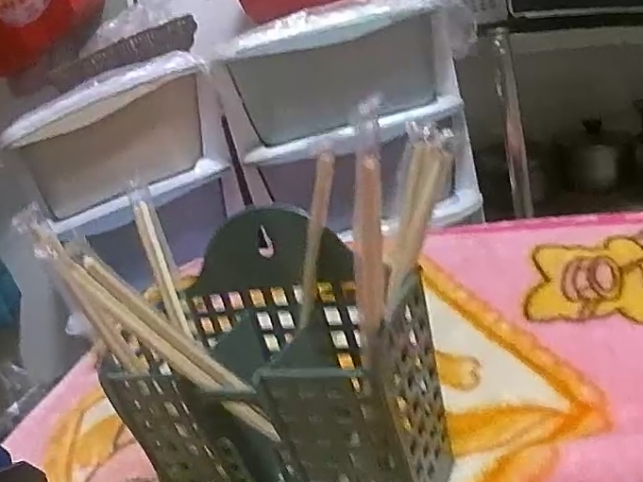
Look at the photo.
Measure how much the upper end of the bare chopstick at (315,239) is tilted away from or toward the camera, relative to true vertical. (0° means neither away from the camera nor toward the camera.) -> toward by 2 degrees
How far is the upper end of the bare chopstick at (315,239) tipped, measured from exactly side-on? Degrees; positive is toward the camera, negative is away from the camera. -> 18
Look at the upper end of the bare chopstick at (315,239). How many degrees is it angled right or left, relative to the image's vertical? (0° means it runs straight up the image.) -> right by 8 degrees
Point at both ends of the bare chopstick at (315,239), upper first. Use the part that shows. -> (328,148) and (304,329)
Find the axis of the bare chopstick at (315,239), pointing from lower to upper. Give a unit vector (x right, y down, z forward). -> [0.12, -0.95, -0.30]
